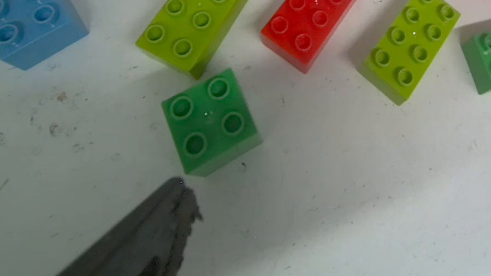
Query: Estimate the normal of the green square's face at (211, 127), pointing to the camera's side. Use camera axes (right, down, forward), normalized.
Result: x=-0.14, y=-0.11, z=-0.98
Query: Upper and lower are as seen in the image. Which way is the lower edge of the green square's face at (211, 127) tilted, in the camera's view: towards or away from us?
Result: Towards us.
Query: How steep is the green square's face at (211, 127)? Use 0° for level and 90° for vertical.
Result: 2°.
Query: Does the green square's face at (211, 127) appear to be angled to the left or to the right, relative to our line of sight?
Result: To the left.
